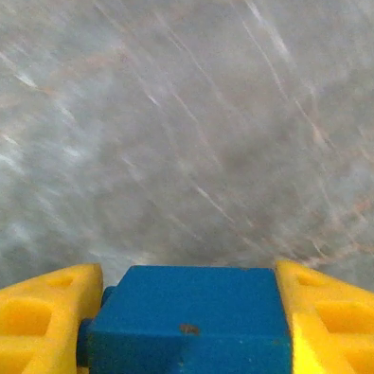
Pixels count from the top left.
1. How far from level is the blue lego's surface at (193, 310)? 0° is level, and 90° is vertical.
83°.
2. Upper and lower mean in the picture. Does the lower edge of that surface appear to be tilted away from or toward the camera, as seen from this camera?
Toward.
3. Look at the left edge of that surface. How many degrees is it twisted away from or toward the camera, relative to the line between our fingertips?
Toward by 2°.
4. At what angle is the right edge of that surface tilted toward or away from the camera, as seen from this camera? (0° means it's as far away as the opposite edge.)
Away by 5°.
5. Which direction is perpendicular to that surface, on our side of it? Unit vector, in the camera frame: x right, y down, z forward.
(0.04, -0.97, -0.24)
